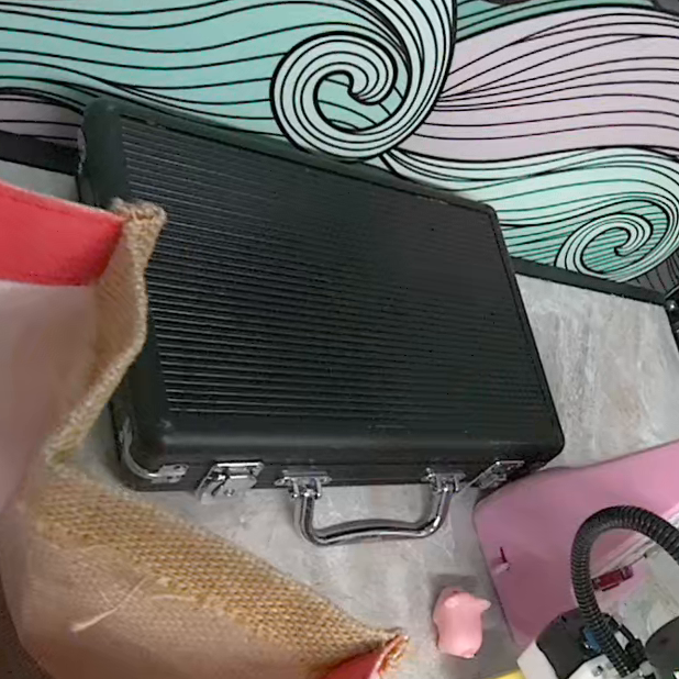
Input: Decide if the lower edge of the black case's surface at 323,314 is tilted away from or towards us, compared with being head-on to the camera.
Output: towards us
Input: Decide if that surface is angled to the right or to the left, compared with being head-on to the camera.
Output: to the right
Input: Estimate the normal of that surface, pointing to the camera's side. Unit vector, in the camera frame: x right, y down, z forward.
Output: x=0.41, y=-0.50, z=-0.76
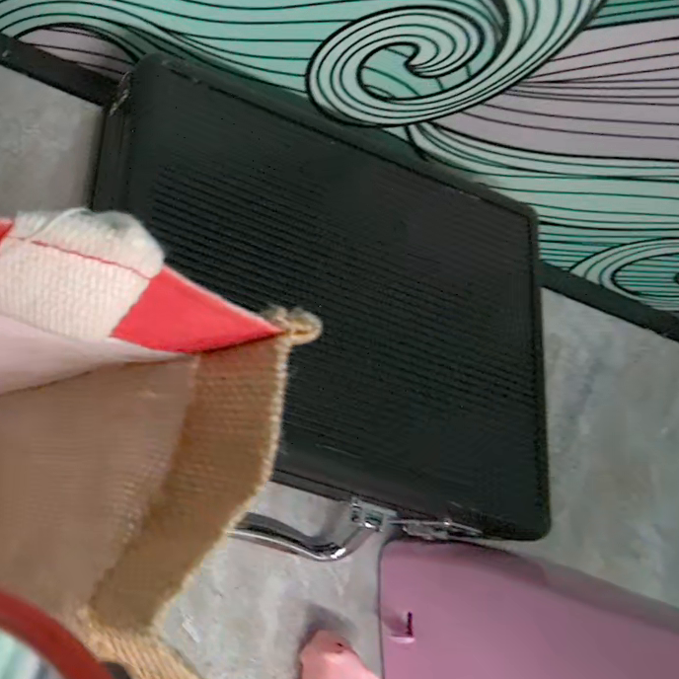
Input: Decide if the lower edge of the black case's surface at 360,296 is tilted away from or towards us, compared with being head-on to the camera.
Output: towards us
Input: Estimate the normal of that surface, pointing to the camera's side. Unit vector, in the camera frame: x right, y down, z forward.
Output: x=0.69, y=-0.19, z=-0.70
